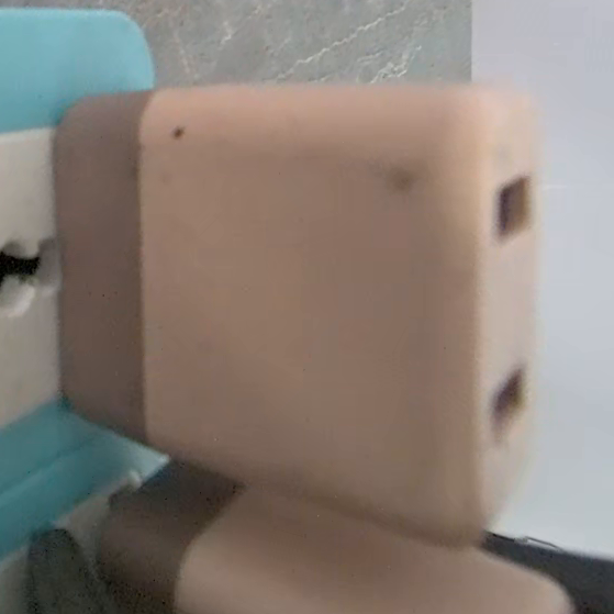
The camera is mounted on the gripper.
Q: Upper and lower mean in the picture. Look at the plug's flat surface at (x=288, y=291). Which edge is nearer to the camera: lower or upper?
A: Upper
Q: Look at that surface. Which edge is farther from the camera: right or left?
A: Left
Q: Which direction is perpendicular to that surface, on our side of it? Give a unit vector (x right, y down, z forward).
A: (-0.35, 0.25, -0.91)
